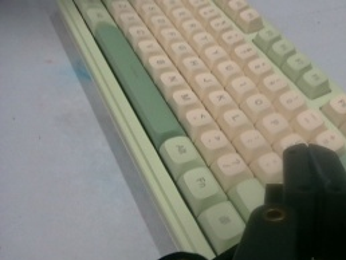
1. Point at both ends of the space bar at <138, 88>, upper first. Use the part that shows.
<100, 25> and <172, 141>
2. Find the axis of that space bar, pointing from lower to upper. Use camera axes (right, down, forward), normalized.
[-0.39, -0.65, 0.65]
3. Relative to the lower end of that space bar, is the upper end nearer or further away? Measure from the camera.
further away
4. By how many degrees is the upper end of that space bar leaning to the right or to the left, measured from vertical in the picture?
32 degrees left
